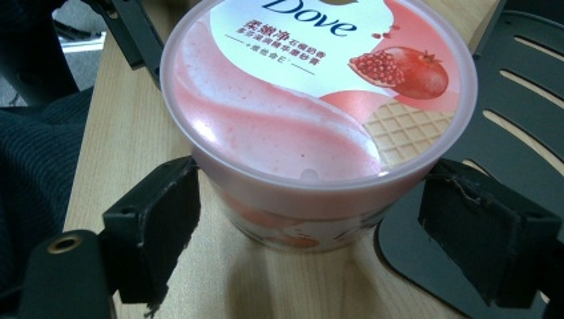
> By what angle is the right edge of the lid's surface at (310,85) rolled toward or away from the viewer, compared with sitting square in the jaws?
0°.
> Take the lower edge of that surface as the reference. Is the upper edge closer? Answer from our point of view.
No.
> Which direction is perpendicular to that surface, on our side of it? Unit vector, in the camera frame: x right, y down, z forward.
(0.00, -0.47, -0.88)
